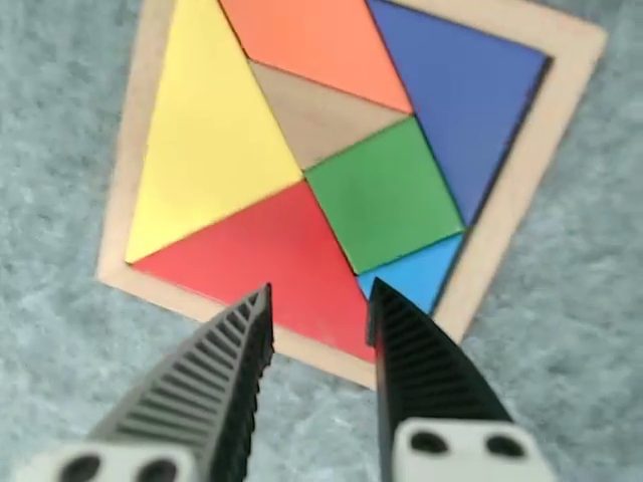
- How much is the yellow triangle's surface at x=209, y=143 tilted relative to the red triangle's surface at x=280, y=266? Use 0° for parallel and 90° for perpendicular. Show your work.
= Normal (right, down, forward): x=-0.18, y=0.28, z=-0.95
Other normal: x=-0.19, y=0.23, z=-0.95
Result: 3°
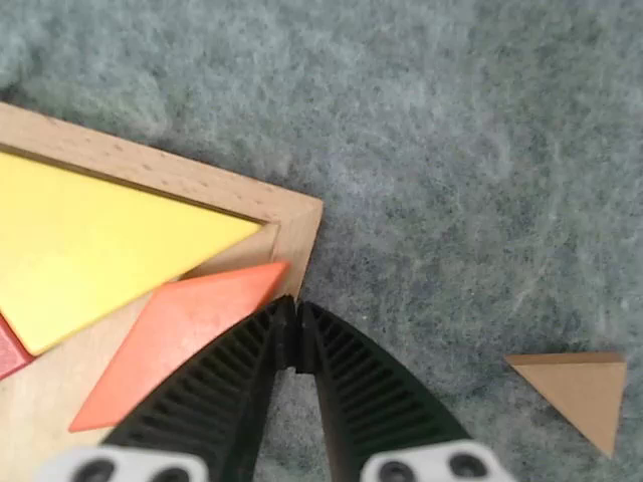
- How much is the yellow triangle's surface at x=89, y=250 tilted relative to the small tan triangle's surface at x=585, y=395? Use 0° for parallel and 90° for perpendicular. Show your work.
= Normal (right, down, forward): x=0.05, y=0.08, z=-1.00
Other normal: x=0.02, y=0.18, z=-0.98
Result: 6°
